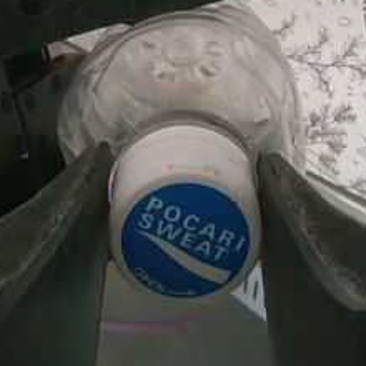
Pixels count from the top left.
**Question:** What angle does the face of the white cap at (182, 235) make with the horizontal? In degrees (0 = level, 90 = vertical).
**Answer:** 52 degrees

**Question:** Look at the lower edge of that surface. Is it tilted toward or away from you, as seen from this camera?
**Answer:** Away

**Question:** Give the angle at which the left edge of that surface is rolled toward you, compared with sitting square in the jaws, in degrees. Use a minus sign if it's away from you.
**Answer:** 2

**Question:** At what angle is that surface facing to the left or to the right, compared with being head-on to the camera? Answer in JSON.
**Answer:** {"direction": "right", "degrees": 1}

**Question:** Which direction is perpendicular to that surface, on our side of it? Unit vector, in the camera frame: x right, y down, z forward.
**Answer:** x=0.01, y=0.37, z=-0.93

